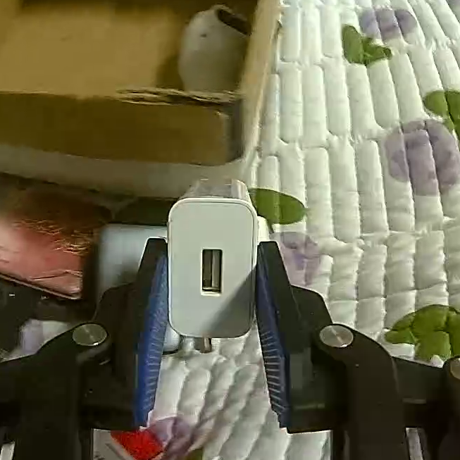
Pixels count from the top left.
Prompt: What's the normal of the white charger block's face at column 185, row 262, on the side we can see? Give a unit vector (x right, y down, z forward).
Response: x=0.00, y=0.18, z=-0.98

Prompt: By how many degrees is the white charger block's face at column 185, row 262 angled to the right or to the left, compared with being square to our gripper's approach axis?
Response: left by 3 degrees

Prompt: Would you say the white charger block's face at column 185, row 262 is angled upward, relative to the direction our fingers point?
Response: yes

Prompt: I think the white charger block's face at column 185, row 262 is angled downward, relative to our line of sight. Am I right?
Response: yes

